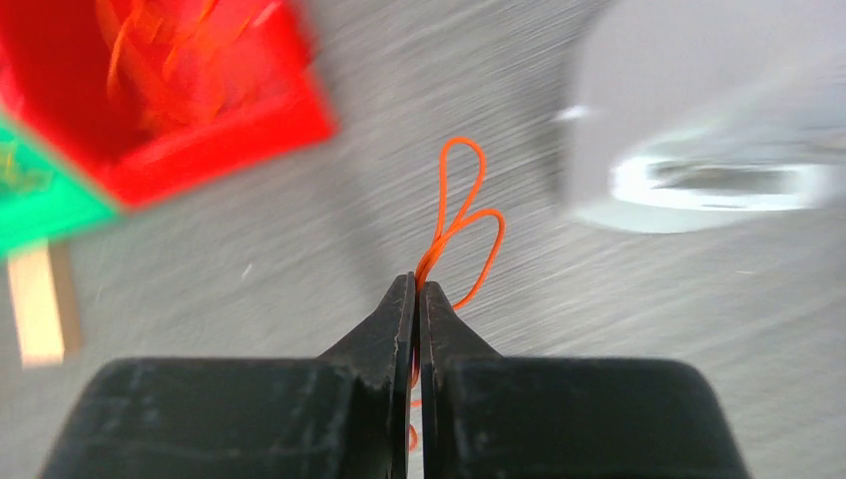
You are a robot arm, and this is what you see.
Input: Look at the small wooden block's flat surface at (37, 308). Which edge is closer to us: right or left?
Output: Right
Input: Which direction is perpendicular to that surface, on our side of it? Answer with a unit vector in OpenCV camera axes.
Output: x=-0.08, y=0.01, z=-1.00
